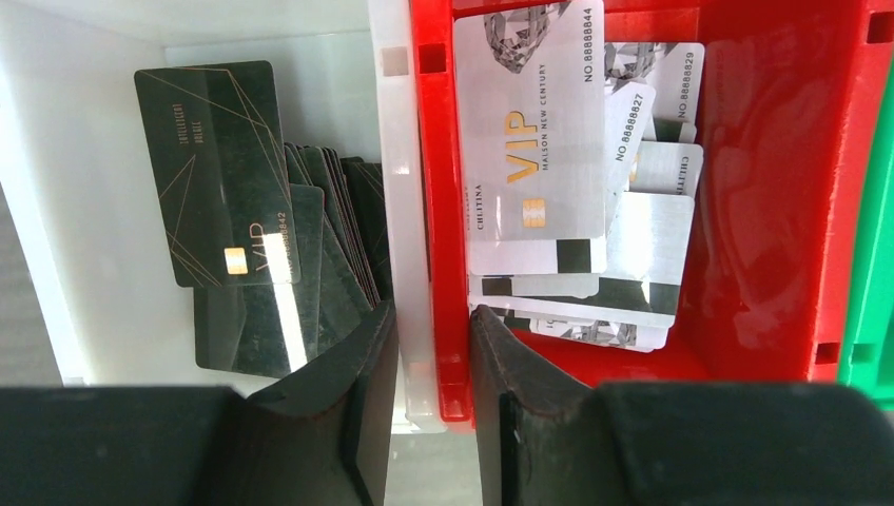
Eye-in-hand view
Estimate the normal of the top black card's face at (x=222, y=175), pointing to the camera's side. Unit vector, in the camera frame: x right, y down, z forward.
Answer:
[0.04, 0.24, -0.97]
